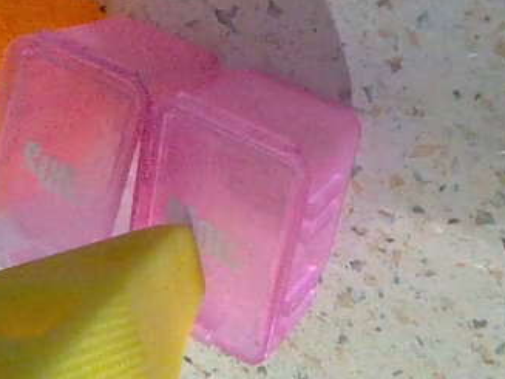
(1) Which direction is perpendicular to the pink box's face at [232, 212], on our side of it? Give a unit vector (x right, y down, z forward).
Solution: x=-0.45, y=0.35, z=-0.82
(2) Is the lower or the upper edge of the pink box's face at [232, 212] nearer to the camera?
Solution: upper
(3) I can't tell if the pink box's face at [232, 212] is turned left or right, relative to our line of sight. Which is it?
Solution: left
